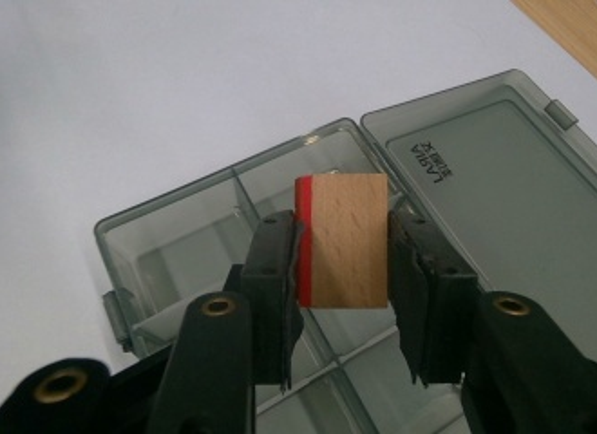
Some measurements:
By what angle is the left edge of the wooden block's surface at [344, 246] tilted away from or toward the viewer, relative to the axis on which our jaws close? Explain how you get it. Normal (right, down, forward): x=-0.01, y=0.08, z=-1.00
Line between the fingertips: x=1.00, y=0.01, z=-0.01
Result: 0°
